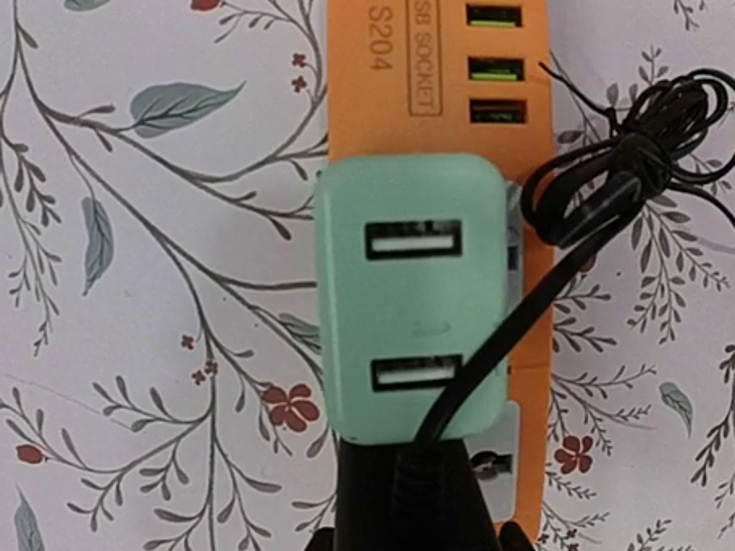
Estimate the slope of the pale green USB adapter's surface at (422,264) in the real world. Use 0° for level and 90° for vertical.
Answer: 2°
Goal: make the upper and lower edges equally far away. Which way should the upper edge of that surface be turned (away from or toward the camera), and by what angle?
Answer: Turn it 5° away from the camera
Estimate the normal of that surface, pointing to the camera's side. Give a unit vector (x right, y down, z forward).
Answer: (0.06, 0.11, -0.99)
